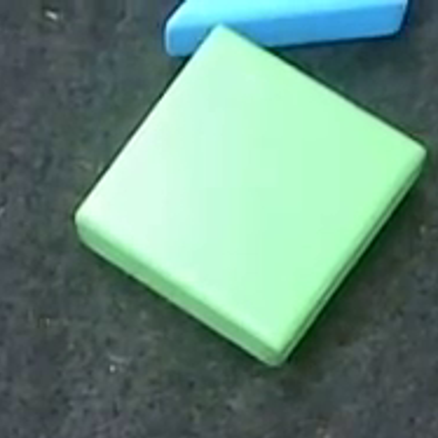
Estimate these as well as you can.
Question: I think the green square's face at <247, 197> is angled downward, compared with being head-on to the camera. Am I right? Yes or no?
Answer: No

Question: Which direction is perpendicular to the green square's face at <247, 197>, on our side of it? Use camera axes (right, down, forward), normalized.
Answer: (-0.01, -0.42, -0.91)

